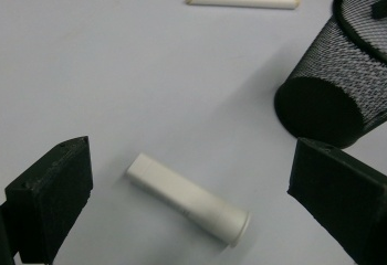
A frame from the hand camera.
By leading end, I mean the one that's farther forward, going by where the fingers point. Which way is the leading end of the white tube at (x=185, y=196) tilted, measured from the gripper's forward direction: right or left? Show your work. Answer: Ends: left (x=132, y=161); right (x=243, y=234)
Axis, right to left (right, down, forward): x=-0.85, y=-0.50, z=0.13
Fingers: x=-0.09, y=-0.30, z=0.95
Result: left
